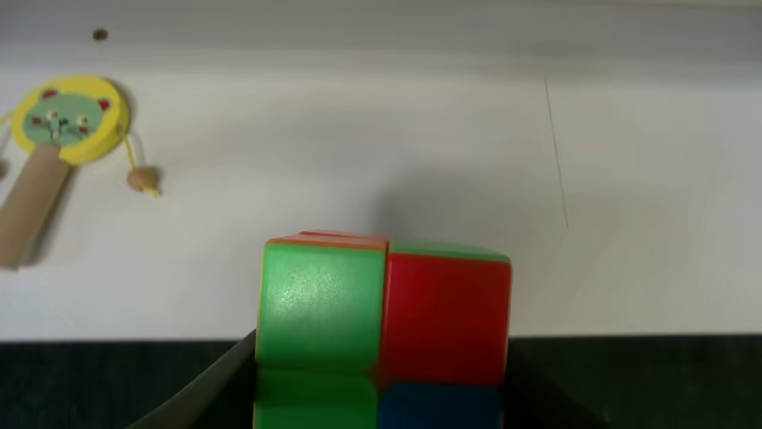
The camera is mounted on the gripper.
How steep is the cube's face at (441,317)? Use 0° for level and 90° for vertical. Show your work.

Normal (right, down, forward): (-0.01, -0.10, -0.99)
Up: (0.06, -0.31, -0.95)
Result: 13 degrees

